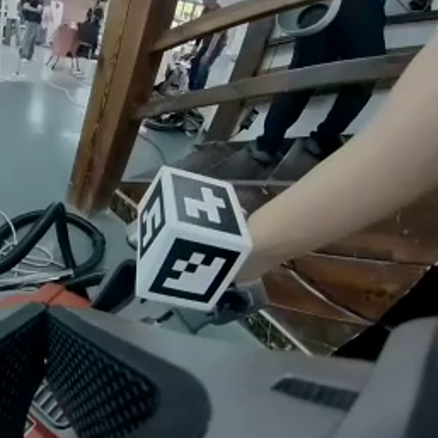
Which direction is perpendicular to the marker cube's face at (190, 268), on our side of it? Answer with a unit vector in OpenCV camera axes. (0.35, 0.49, -0.80)
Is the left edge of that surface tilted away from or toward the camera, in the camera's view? toward the camera
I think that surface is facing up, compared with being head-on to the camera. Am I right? no
